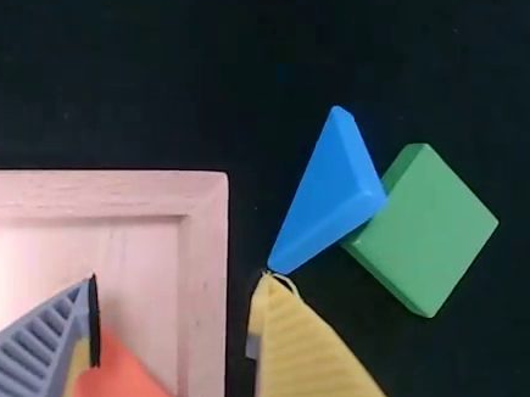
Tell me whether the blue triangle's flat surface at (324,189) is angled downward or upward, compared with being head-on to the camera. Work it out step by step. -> Normal (right, down, forward): [-0.65, -0.36, -0.67]
Result: Up
